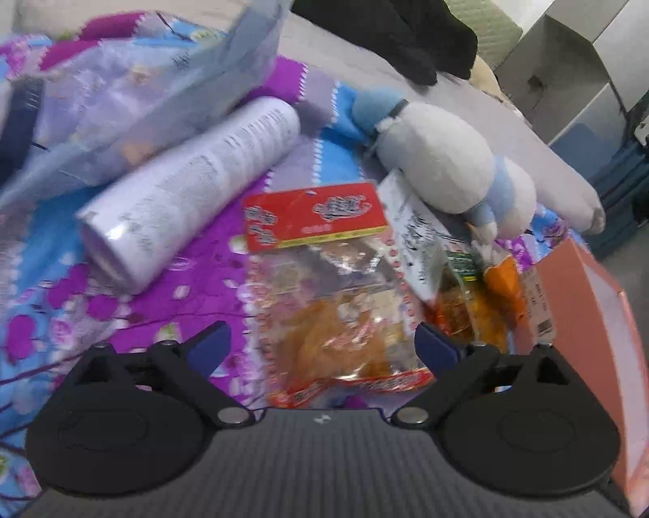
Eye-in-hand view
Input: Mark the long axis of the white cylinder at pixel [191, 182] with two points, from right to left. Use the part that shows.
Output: [295, 110] and [98, 266]
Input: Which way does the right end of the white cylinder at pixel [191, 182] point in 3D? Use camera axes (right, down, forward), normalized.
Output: (0.38, -0.66, 0.65)
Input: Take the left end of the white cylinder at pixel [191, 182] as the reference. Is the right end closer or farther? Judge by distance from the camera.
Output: Farther
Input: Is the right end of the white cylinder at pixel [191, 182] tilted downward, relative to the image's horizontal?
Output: No
